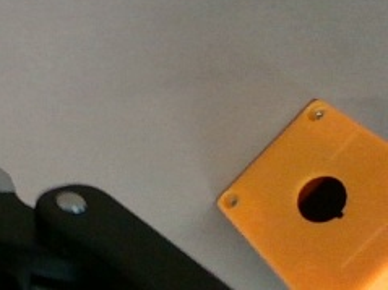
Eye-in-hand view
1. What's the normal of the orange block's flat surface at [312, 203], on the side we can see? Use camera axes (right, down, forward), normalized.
x=-0.58, y=-0.50, z=-0.64
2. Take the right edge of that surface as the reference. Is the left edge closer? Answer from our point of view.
No.
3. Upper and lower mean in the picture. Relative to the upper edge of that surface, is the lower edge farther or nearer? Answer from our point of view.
Nearer.
